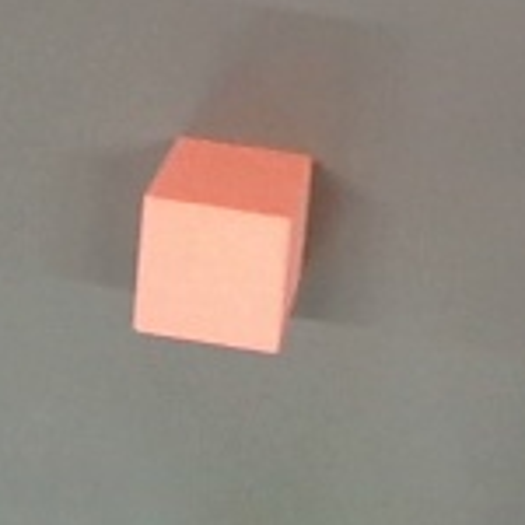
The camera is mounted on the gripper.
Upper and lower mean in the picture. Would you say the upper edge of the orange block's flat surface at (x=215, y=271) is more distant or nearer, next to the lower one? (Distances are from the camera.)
nearer
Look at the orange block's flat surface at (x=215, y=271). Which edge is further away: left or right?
the left edge
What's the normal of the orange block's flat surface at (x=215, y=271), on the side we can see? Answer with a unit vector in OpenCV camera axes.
x=-0.17, y=0.46, z=-0.87
